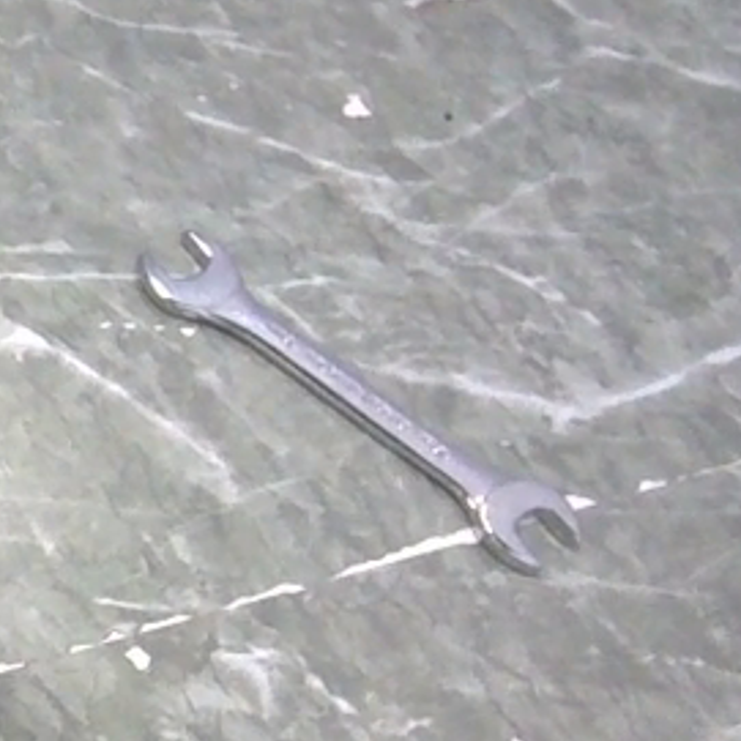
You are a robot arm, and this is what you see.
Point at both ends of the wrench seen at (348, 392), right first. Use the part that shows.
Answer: (567, 555) and (149, 244)
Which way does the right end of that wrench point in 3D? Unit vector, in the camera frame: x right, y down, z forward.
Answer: [0.77, 0.64, 0.00]
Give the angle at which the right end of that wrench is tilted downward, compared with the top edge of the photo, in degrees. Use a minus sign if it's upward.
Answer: 37
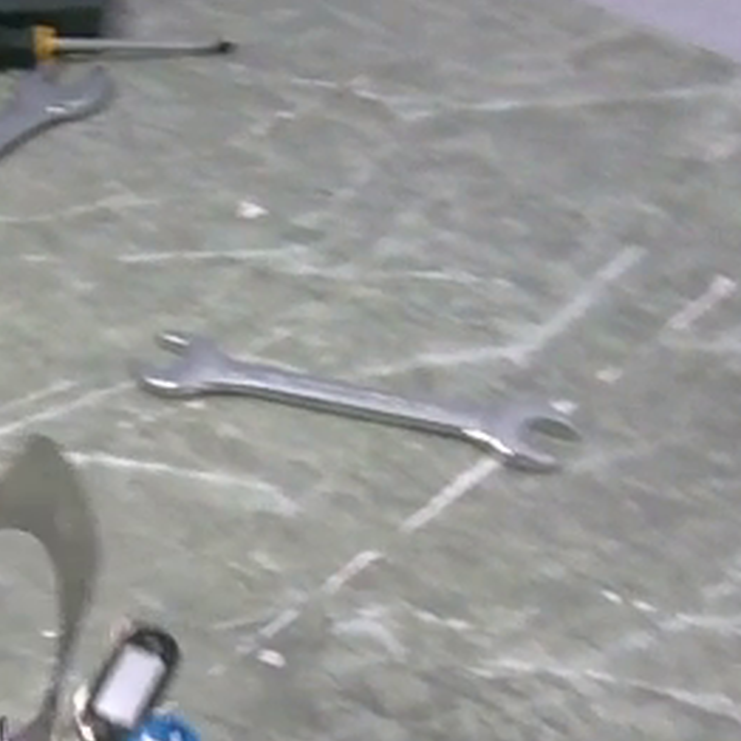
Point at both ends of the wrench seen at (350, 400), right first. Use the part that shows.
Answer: (574, 447) and (139, 355)
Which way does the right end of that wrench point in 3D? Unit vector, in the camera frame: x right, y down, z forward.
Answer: [0.97, 0.22, -0.11]
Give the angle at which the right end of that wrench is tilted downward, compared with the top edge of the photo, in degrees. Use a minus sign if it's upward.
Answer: 12
